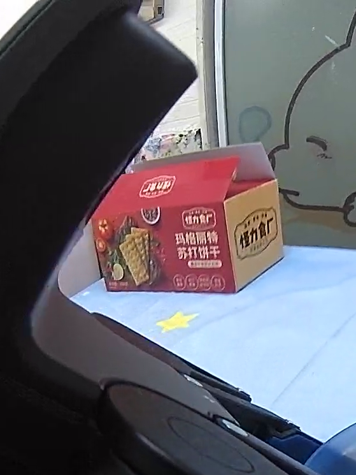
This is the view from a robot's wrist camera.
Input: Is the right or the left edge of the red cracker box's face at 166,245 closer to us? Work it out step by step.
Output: Normal (right, down, forward): (-0.62, 0.28, -0.74)
Result: right
